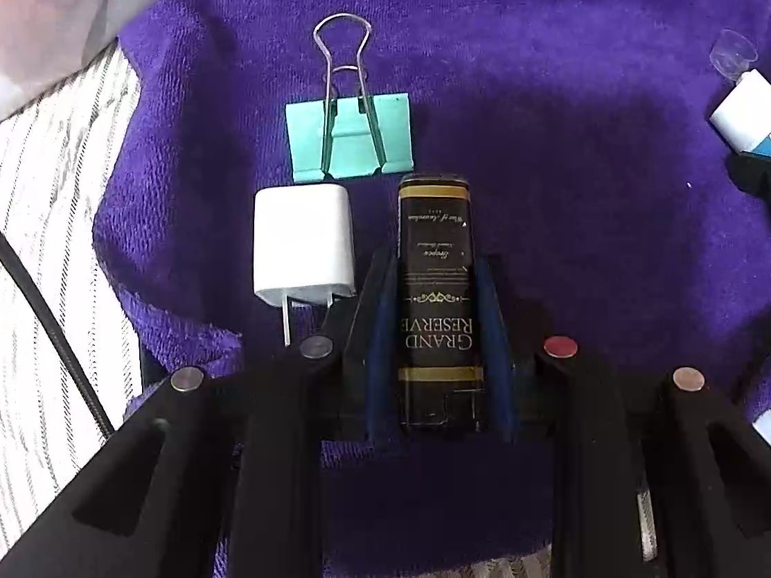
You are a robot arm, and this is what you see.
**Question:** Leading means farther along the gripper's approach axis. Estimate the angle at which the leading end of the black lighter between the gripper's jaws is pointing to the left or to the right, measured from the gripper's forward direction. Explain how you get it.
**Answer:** Ends: upper (432, 175); lower (439, 434)
Axis, lower to upper (right, down, forward): (0.03, -0.94, 0.35)
Fingers: (0.10, -0.54, 0.83)
Result: left by 2 degrees

